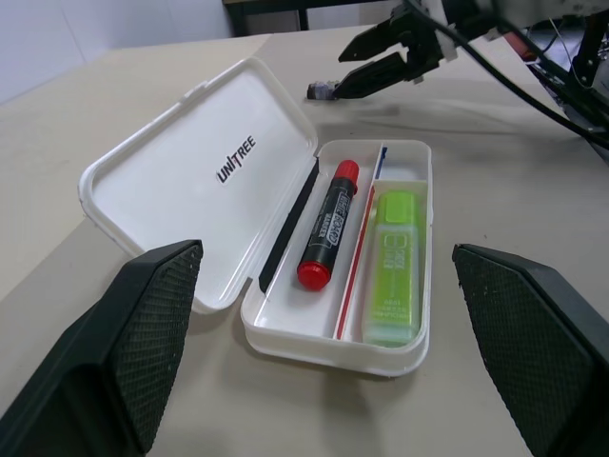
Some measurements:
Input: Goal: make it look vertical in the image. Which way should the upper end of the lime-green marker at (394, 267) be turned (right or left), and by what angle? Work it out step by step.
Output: Ends: upper (398, 190); lower (390, 347)
Result: turn it left by 3°
